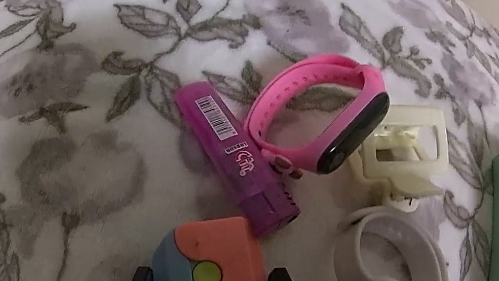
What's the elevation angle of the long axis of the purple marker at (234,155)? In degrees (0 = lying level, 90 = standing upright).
4 deg
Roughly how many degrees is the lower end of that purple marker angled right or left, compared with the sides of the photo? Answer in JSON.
{"direction": "right", "degrees": 33}
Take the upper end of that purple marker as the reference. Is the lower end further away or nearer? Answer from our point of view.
nearer
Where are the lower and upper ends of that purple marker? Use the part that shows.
(280,228) and (186,84)
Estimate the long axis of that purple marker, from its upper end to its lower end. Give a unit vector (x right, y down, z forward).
[0.53, 0.76, -0.37]
